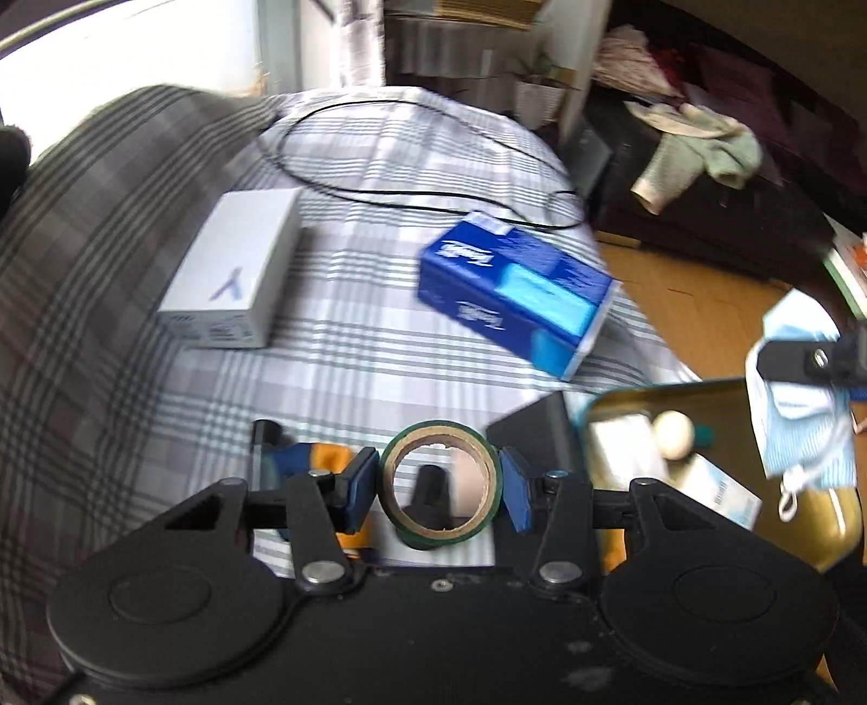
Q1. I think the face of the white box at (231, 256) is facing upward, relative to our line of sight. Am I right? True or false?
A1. true

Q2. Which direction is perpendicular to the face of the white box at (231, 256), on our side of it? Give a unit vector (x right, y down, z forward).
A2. x=0.07, y=-0.58, z=-0.81

